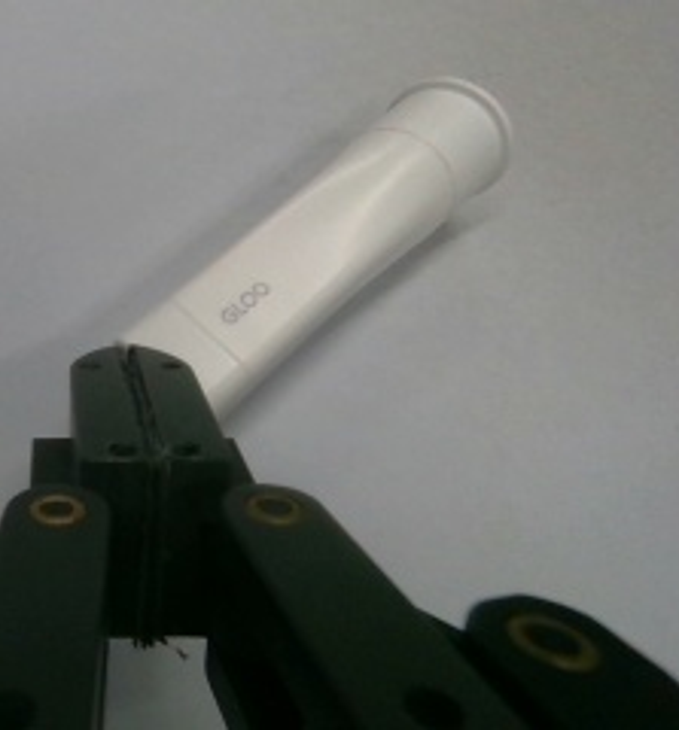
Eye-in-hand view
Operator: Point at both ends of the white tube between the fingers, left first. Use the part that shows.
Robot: (162, 387) and (492, 101)
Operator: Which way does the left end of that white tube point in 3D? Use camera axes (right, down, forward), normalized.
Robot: [-0.65, 0.64, -0.41]
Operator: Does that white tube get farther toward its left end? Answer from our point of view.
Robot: no
